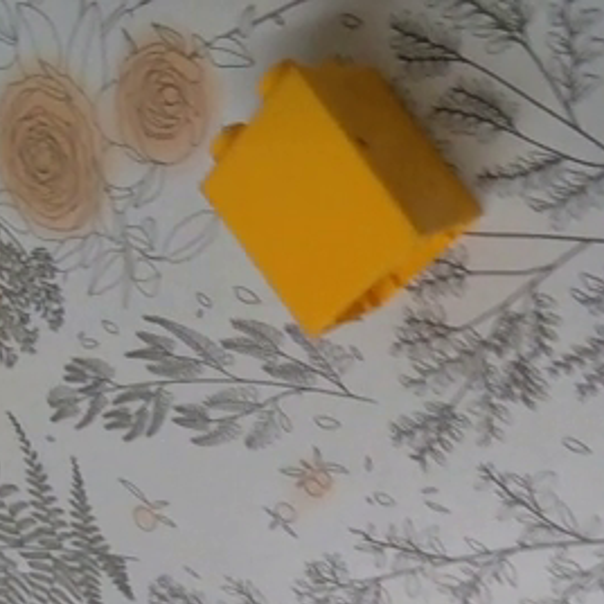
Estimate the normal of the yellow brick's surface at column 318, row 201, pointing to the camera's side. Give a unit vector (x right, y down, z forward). x=-0.50, y=0.20, z=-0.84
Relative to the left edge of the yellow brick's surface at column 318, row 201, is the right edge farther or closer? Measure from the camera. Closer
